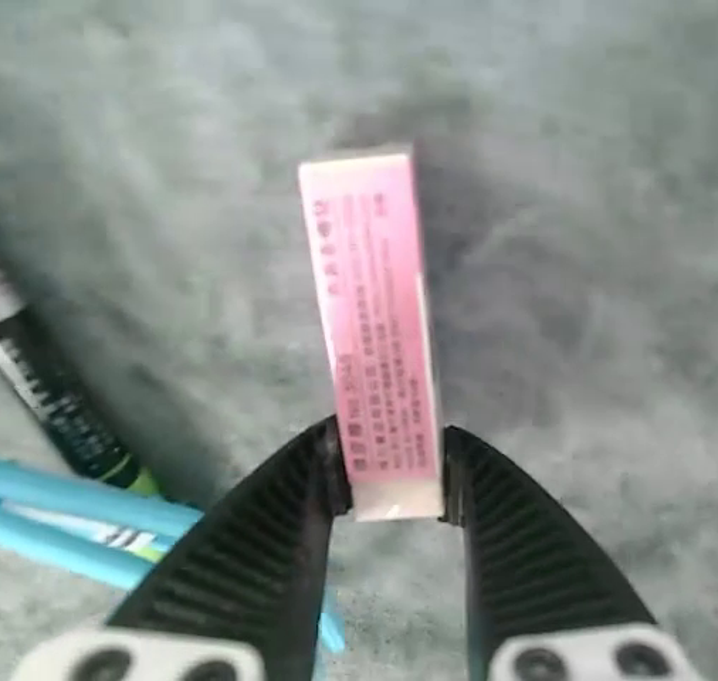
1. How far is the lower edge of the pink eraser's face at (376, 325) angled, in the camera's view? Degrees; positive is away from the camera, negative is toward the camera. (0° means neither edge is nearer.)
22
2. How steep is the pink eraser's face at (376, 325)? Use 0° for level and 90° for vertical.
3 degrees
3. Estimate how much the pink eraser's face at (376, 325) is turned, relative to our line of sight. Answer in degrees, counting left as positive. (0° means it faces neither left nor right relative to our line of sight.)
7
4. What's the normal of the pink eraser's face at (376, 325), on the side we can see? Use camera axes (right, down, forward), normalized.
[-0.14, 0.40, -0.91]
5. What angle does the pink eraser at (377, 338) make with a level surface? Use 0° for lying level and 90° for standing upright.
3 degrees
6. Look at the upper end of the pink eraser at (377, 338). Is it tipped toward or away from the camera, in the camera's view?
toward the camera
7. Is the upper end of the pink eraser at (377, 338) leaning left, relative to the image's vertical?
yep
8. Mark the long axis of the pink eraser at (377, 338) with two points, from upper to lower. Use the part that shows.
(347, 151) and (406, 522)
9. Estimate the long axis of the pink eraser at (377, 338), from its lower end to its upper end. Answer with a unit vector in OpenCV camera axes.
[-0.15, -0.91, -0.38]
